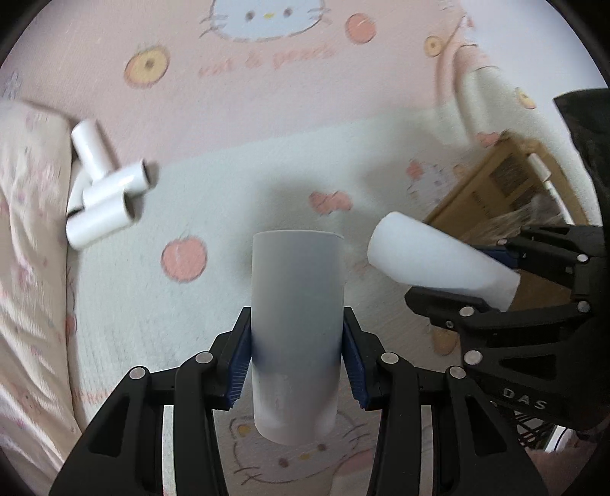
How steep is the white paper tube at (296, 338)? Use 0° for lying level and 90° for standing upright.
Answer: 19°.
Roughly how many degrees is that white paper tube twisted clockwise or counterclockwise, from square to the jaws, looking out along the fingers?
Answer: 1° CW.
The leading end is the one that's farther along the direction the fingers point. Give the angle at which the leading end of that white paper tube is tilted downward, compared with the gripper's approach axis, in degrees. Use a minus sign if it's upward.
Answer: -70
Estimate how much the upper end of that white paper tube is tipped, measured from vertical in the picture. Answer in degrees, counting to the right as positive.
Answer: 1
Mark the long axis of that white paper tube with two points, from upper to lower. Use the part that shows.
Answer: (298, 230) and (295, 445)
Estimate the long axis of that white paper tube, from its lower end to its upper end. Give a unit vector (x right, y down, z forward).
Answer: (0.02, -0.99, 0.11)
